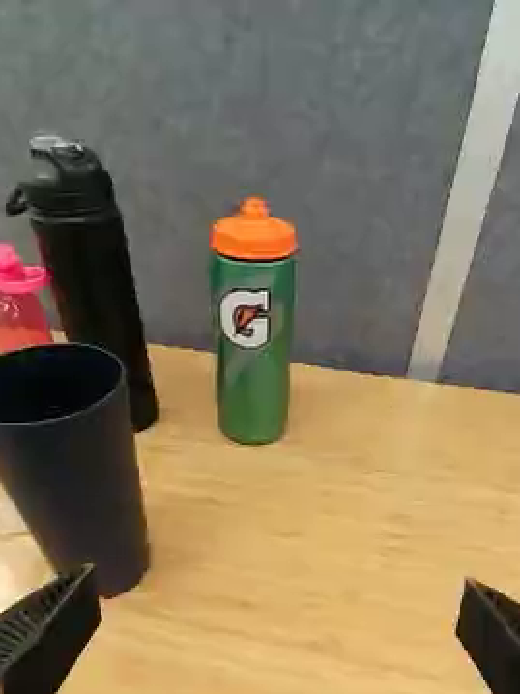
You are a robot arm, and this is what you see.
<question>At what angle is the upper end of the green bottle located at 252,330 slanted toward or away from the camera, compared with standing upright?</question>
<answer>1° away from the camera</answer>
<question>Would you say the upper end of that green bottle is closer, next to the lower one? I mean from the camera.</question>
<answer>yep</answer>
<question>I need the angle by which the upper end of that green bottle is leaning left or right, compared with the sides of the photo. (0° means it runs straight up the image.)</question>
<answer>1° right</answer>
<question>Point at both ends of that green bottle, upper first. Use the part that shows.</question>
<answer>253,198 and 251,443</answer>
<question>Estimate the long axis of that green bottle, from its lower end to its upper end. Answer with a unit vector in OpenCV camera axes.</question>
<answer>(0.03, -0.90, -0.43)</answer>
